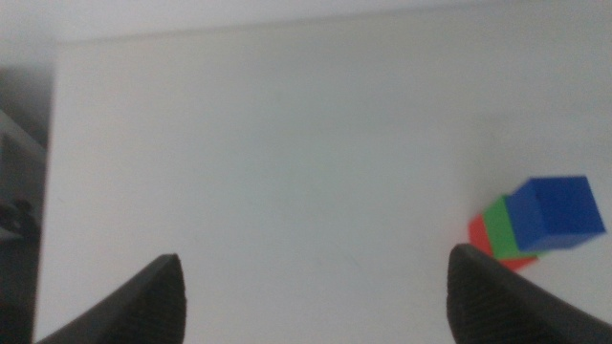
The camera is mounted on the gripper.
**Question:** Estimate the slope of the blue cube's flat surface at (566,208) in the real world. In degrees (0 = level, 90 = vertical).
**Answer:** 3 deg

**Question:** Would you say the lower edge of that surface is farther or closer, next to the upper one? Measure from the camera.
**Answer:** closer

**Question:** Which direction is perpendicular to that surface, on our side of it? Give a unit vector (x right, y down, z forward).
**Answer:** x=-0.01, y=-0.40, z=-0.92

